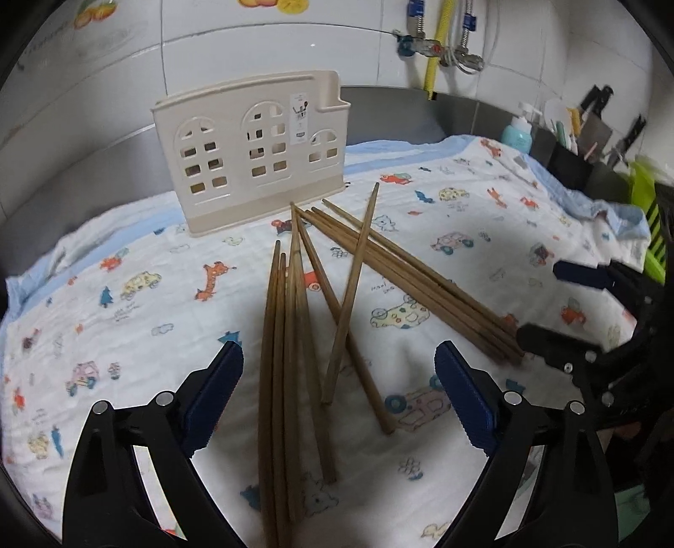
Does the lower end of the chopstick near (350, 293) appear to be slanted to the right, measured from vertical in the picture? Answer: no
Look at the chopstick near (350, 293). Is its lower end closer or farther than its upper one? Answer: closer
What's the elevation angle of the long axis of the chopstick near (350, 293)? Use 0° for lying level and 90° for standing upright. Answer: 1°
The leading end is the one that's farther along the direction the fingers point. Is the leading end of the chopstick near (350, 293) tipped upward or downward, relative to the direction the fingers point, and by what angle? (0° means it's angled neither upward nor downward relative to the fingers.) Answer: 33° up
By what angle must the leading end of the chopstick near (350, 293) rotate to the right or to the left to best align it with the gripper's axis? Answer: turn it 15° left
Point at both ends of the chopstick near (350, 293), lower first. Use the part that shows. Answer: (324, 402) and (375, 182)
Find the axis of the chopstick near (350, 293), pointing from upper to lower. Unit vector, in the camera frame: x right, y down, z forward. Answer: x=-0.22, y=0.74, z=-0.64
